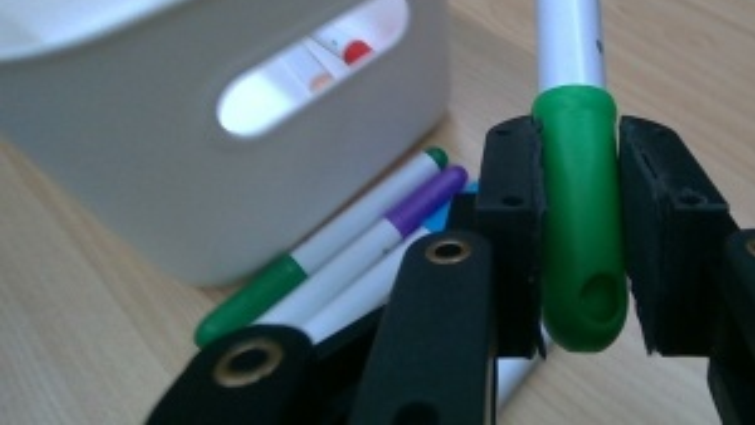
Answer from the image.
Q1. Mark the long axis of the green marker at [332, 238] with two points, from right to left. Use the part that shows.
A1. [443, 150] and [198, 345]

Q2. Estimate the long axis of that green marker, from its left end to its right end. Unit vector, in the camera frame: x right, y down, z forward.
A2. [0.75, -0.62, 0.25]

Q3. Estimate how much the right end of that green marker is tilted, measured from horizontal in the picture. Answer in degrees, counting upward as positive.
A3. 39

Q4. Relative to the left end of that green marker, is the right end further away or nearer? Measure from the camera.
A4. further away

